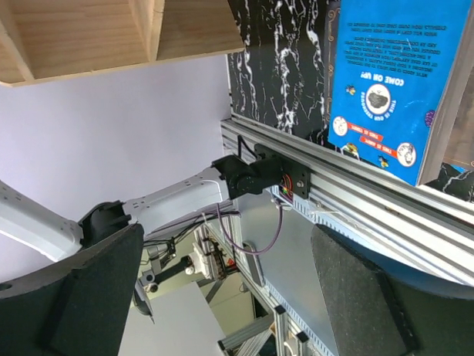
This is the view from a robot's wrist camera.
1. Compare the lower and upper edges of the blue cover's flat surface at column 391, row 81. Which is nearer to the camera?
Upper
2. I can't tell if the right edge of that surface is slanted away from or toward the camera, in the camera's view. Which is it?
Toward
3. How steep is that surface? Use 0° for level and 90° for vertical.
3°
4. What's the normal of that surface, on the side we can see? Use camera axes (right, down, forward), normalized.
x=-0.90, y=0.27, z=-0.34
